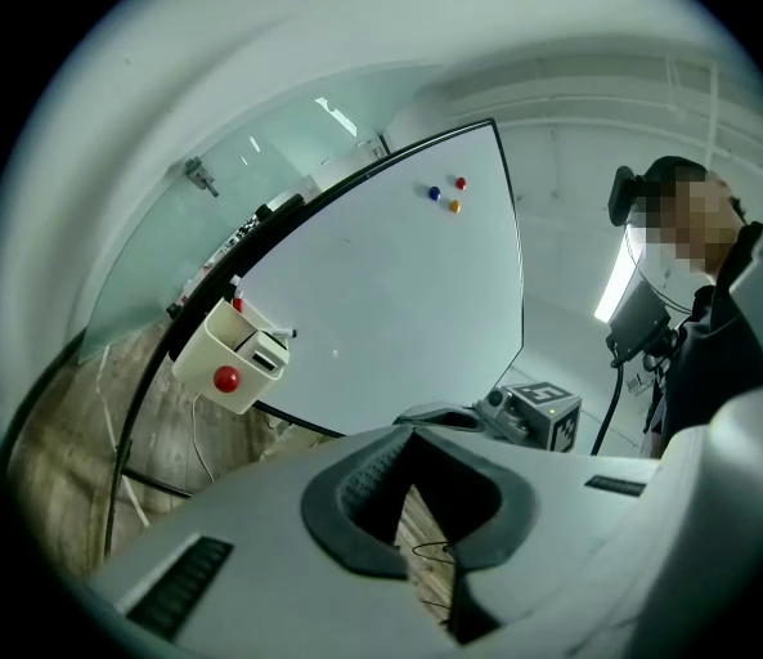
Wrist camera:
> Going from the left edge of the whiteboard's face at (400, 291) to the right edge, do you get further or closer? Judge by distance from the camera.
further
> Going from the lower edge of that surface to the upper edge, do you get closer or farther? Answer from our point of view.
closer
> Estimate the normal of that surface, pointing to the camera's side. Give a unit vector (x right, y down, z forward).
x=0.48, y=0.38, z=-0.79
